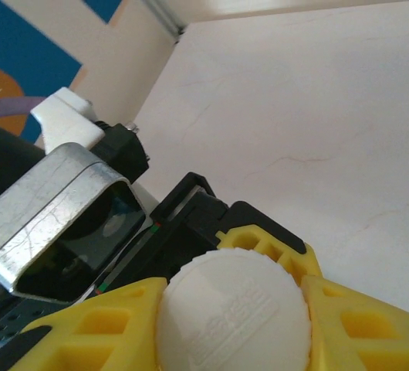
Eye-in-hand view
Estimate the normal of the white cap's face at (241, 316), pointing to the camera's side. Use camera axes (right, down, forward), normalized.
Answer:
[-0.08, -0.45, -0.89]
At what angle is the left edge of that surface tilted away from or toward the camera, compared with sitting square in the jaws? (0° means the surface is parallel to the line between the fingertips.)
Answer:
0°
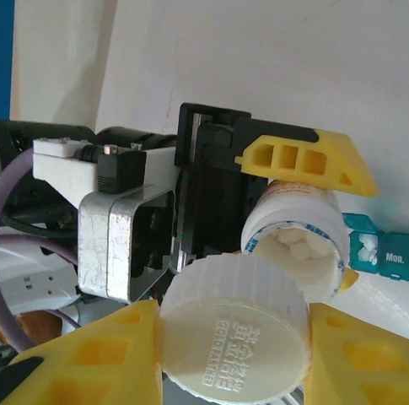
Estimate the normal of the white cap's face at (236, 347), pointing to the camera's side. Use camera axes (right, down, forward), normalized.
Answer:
[-0.19, 0.38, -0.91]
